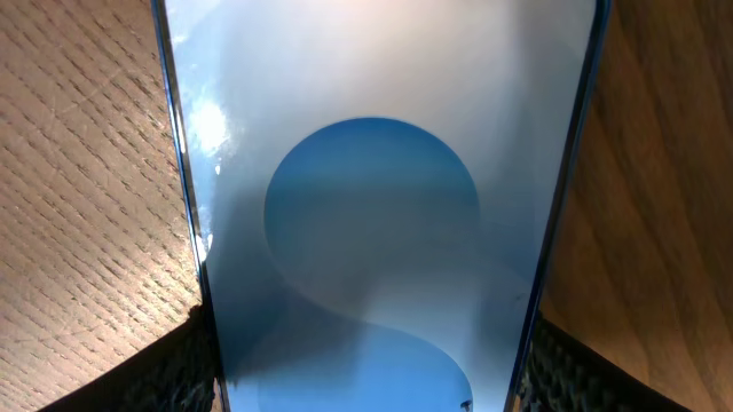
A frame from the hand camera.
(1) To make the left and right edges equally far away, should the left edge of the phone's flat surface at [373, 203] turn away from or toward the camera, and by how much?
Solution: Turn it away from the camera by 2 degrees.
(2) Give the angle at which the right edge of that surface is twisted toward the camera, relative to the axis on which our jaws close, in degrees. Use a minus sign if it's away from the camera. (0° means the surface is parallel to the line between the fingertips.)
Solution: -1
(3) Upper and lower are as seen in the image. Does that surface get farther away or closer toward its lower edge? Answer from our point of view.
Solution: Farther away.
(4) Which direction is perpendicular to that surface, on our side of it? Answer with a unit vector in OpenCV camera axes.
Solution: [0.01, 0.33, -0.94]
